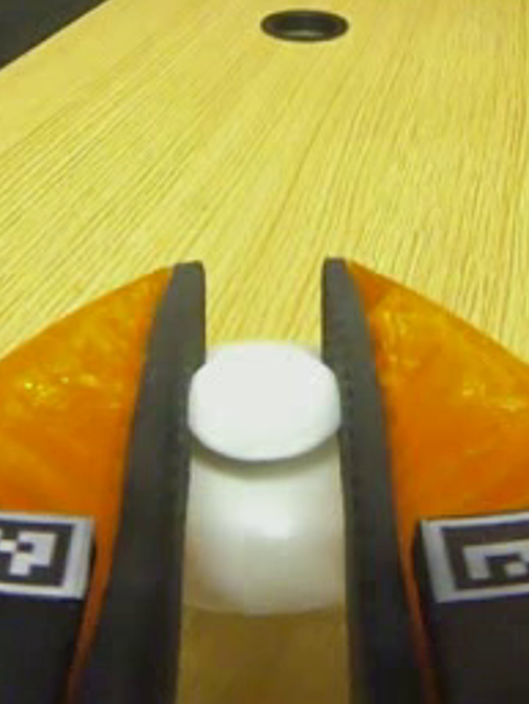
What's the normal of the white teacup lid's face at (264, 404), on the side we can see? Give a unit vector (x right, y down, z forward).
(0.00, -0.69, -0.72)
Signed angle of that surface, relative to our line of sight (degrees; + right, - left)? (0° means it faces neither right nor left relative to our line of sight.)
0
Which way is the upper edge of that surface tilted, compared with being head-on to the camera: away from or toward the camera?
away
